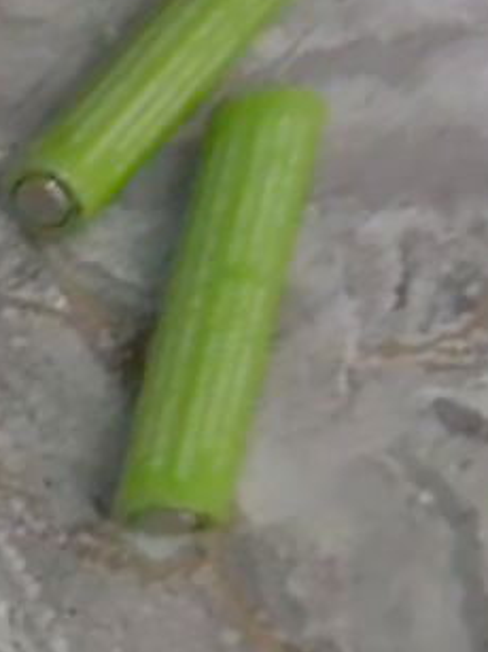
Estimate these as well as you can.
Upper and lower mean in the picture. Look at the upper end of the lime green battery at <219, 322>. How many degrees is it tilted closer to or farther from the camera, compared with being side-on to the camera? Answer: Farther from the camera by 24 deg.
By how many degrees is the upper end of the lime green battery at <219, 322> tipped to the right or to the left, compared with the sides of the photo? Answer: To the right by 14 deg.
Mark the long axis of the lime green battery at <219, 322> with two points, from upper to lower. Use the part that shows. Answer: <276, 89> and <168, 533>
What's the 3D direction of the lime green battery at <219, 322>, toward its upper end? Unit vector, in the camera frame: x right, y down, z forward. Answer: [0.12, -0.91, 0.40]
